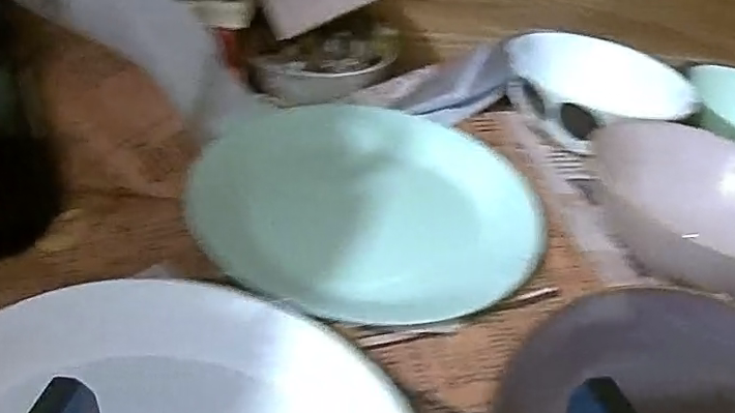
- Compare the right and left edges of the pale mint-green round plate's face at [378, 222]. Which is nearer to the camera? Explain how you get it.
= Normal (right, down, forward): [0.12, -0.79, -0.60]
Result: the left edge
